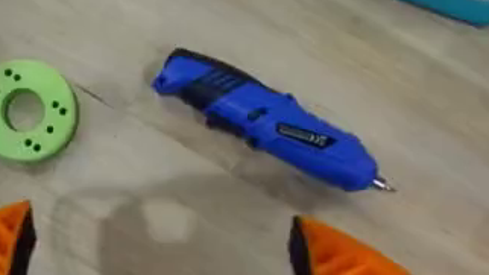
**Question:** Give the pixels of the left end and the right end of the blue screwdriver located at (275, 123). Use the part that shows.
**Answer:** (165, 60) and (392, 191)

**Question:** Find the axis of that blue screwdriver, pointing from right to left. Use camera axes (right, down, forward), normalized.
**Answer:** (-0.86, -0.51, -0.07)

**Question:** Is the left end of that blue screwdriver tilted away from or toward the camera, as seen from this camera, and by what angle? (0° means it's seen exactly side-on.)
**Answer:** Toward by 6 deg.

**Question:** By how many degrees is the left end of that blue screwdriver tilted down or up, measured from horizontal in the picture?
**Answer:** Up by 30 deg.

